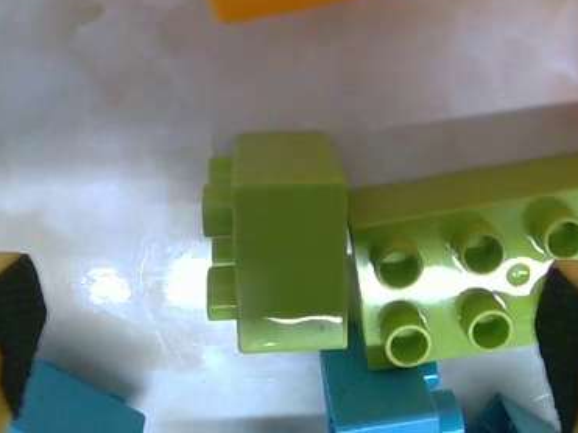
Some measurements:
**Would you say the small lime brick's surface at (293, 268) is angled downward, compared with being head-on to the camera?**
Yes

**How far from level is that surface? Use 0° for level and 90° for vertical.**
1 degree

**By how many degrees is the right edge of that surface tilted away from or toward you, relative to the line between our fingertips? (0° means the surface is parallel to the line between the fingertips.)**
3 degrees away from me

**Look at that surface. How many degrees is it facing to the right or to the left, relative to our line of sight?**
4 degrees to the right

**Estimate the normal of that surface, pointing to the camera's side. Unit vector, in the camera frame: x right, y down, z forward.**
x=0.05, y=0.37, z=-0.93

